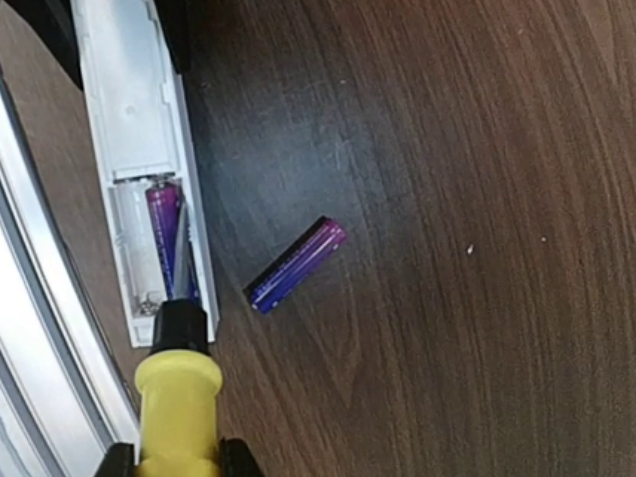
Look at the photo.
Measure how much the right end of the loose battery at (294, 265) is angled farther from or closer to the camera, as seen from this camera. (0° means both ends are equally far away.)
Farther by 1°.
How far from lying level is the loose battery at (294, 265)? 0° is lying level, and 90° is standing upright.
0°.
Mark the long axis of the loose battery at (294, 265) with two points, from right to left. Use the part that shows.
(337, 223) and (251, 306)
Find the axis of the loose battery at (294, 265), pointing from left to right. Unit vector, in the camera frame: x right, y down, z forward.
(0.71, -0.69, 0.09)
